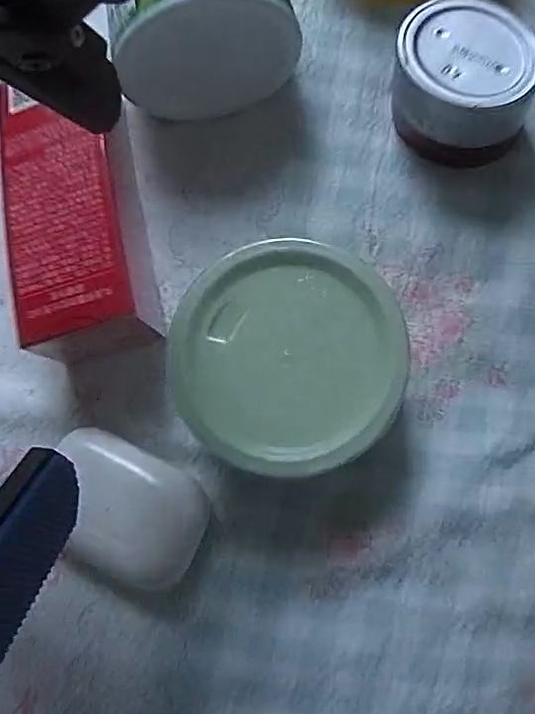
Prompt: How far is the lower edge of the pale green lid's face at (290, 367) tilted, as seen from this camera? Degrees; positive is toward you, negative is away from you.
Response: 7

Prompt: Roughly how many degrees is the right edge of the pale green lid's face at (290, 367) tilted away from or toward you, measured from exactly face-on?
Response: 5° toward me

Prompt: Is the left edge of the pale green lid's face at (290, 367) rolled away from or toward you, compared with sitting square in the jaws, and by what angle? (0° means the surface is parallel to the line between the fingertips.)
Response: 2° away from me

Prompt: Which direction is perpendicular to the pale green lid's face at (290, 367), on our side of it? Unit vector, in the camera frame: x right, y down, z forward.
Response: [-0.13, -0.14, -0.98]

